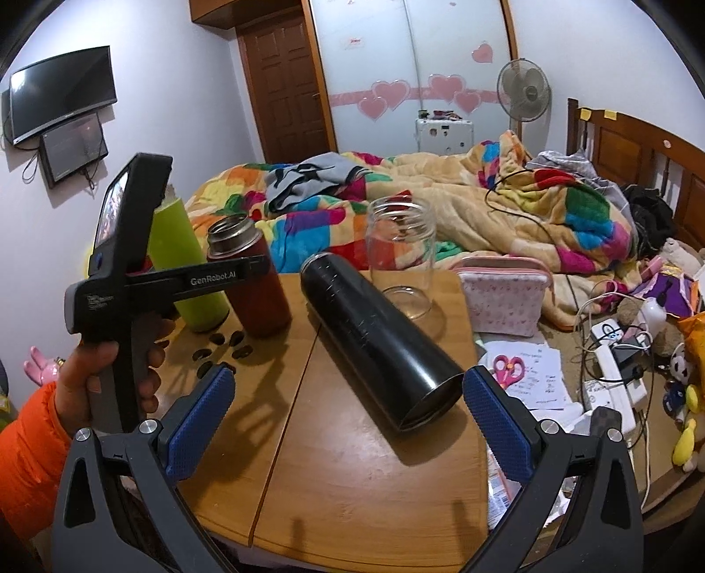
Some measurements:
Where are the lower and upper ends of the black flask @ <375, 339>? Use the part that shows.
<440, 416> and <310, 260>
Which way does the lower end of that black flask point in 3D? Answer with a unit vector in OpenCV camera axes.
x=0.46, y=0.49, z=-0.74
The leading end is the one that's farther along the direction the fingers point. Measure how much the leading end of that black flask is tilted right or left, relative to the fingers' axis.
Left by 28°.
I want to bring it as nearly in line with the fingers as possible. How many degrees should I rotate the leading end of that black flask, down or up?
Turn it down by 20°.
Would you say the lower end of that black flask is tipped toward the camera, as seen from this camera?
Yes.
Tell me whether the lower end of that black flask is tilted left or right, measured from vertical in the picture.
Right.
